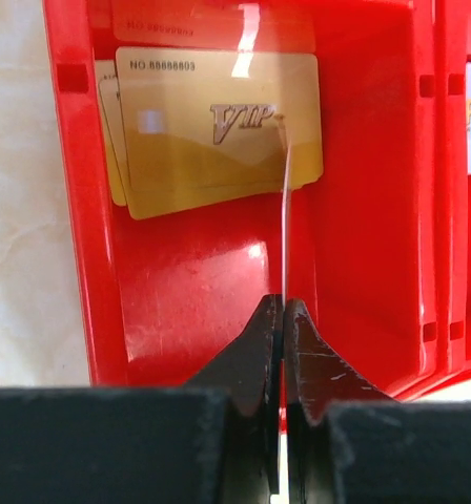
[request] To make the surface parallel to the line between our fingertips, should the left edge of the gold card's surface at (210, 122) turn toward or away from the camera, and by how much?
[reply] turn it away from the camera by 26 degrees
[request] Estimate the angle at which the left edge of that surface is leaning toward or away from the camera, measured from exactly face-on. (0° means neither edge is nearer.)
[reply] toward by 18 degrees
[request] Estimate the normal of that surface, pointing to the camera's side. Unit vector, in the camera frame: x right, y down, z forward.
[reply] x=0.35, y=0.18, z=-0.92
